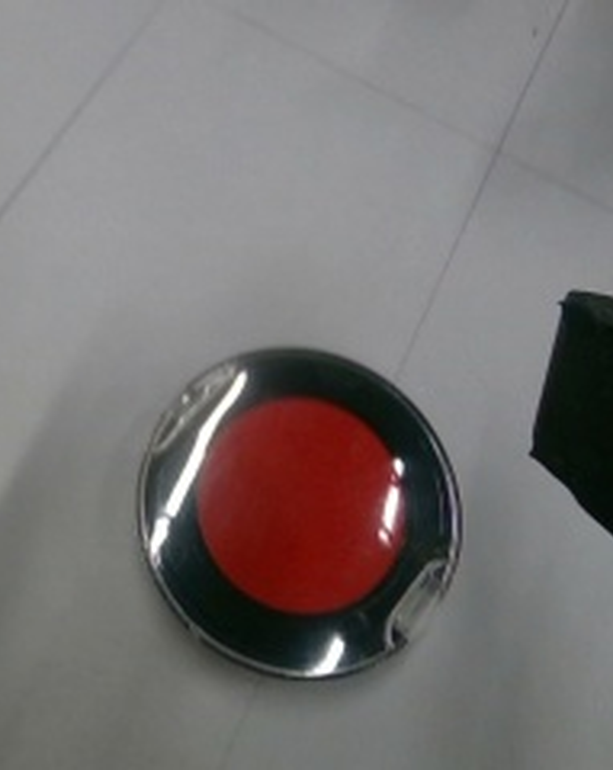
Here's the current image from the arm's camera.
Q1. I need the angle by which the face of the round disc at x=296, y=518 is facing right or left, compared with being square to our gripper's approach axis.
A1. right by 8°

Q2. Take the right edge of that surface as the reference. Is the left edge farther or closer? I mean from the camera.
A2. closer

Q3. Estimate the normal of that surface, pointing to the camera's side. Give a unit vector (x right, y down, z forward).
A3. (0.26, -0.31, -0.91)

